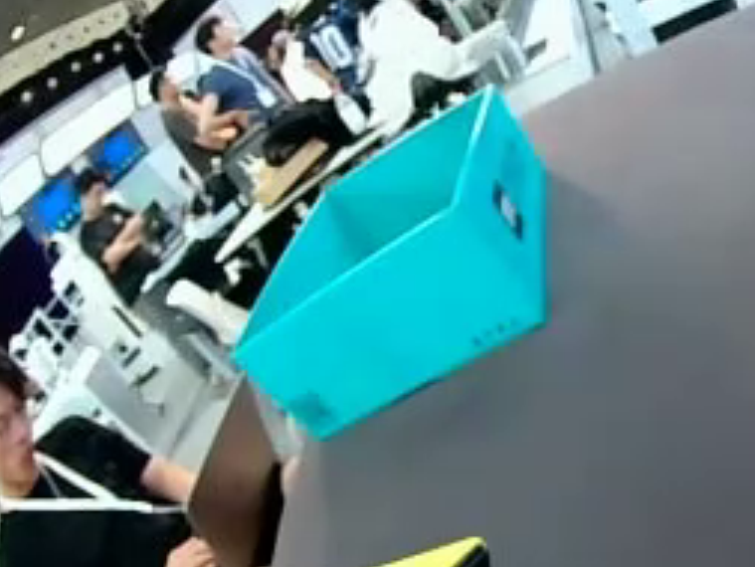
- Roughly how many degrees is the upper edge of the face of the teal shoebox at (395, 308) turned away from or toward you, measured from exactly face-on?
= Toward me by 36°
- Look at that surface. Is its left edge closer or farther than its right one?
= Farther
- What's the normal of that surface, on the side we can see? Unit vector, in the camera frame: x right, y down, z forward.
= [-0.19, 0.55, -0.81]
